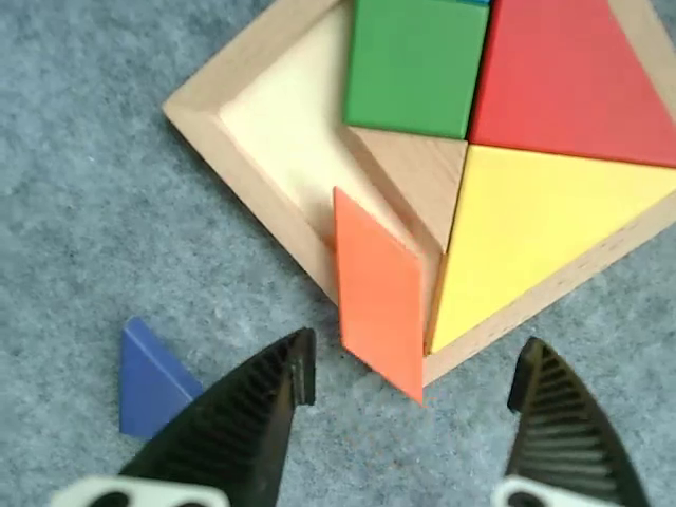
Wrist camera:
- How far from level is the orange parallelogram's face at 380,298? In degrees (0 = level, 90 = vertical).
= 2°
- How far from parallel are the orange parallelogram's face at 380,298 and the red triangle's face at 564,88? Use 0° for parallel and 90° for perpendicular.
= 3°
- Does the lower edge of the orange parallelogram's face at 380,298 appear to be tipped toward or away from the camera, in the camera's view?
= Away
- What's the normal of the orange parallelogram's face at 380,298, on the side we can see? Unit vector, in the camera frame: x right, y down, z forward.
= [0.04, 0.30, -0.95]
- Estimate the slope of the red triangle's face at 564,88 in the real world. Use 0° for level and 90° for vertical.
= 1°
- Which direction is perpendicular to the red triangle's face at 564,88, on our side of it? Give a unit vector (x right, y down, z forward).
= [-0.02, 0.31, -0.95]
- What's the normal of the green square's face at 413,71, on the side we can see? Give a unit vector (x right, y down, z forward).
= [-0.02, 0.30, -0.95]
